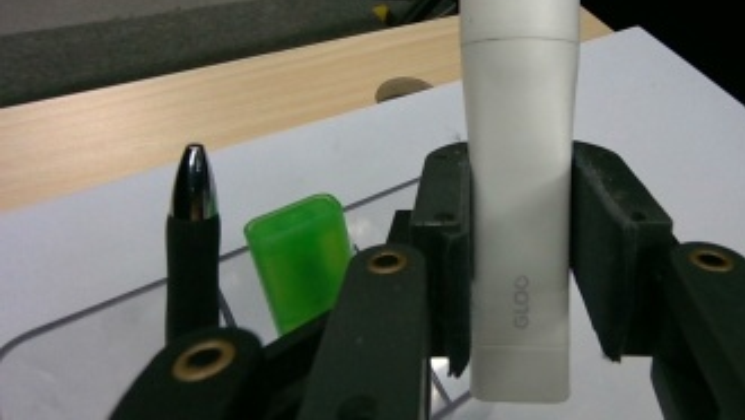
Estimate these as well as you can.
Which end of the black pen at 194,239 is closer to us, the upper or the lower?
Upper
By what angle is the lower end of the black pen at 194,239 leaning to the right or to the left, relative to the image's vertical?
Left by 1°
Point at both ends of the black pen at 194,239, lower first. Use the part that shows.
193,338 and 196,145
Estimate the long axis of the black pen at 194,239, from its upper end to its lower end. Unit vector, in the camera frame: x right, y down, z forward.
(-0.06, 0.95, 0.31)
